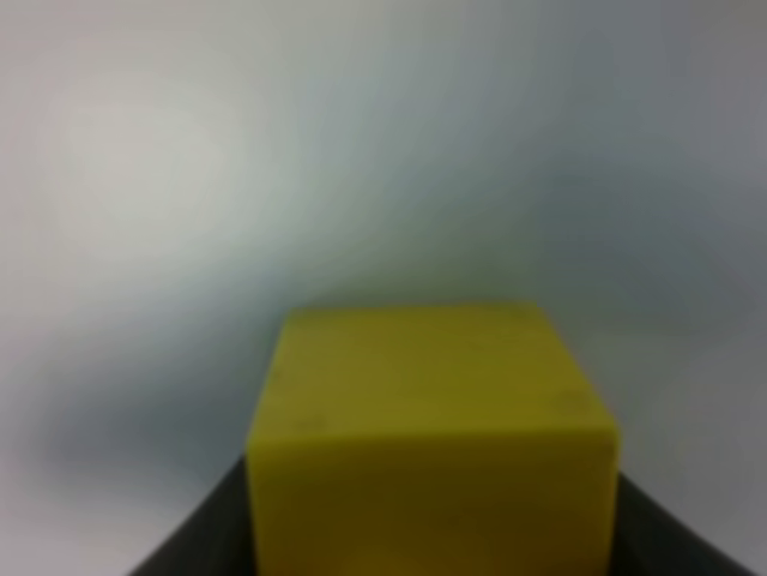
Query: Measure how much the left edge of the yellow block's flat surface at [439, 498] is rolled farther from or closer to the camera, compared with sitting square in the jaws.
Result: closer by 2°
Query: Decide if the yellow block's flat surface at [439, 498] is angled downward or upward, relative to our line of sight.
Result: down
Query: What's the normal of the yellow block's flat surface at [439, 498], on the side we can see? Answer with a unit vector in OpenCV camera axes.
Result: x=0.07, y=0.25, z=-0.97
